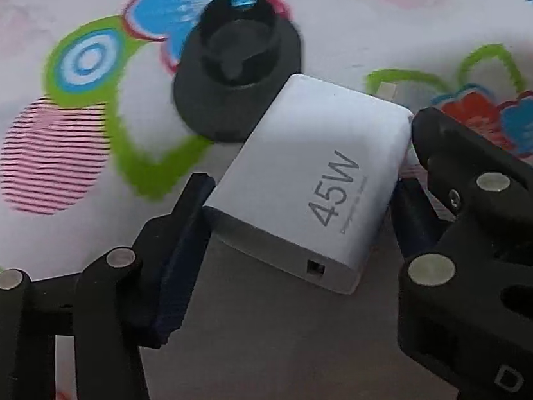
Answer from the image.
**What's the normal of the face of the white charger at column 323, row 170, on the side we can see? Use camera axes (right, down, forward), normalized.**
x=-0.06, y=-0.39, z=-0.92

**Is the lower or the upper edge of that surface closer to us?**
lower

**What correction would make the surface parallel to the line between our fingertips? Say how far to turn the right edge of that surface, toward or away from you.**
0°

